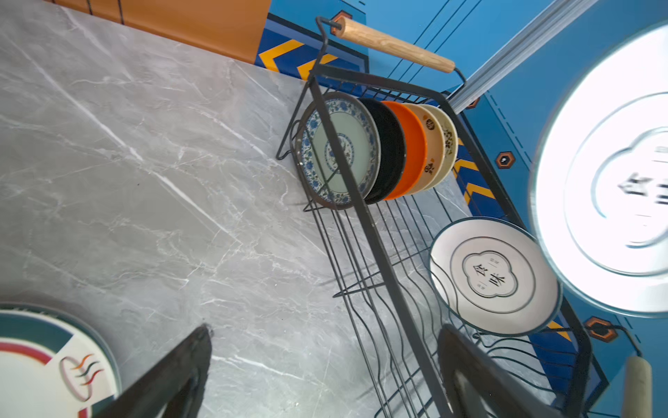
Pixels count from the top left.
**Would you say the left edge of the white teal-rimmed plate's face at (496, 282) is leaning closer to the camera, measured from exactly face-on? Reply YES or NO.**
NO

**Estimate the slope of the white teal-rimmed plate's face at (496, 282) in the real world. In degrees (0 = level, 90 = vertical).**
83 degrees.

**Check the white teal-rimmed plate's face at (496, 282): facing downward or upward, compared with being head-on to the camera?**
Downward.

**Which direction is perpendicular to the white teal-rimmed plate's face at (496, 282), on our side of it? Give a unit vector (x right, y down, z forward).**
x=-0.70, y=0.13, z=-0.70

